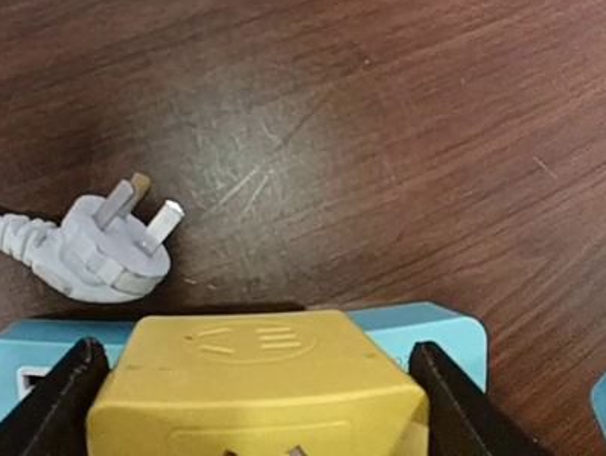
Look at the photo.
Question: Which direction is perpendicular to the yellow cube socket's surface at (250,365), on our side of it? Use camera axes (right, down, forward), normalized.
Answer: x=0.00, y=-0.99, z=-0.12

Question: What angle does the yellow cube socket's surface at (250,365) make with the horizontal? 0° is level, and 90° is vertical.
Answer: 84°.

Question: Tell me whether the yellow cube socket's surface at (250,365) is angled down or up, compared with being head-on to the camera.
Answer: Up.

